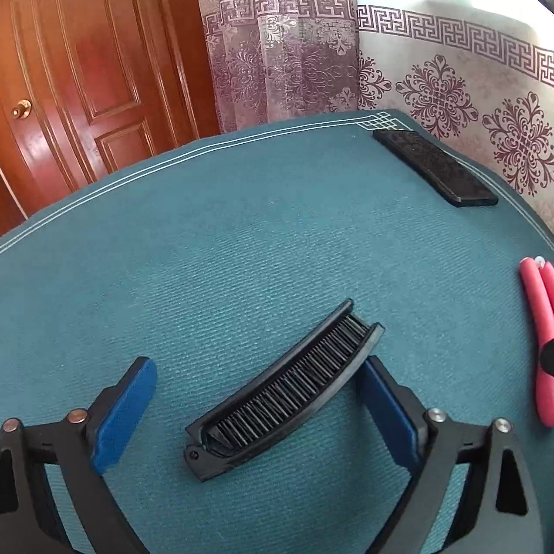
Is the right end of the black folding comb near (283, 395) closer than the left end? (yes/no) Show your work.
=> Ends: right (370, 314); left (188, 465)
Axis, left to right (right, down, forward): [0.74, -0.52, 0.42]
Result: no
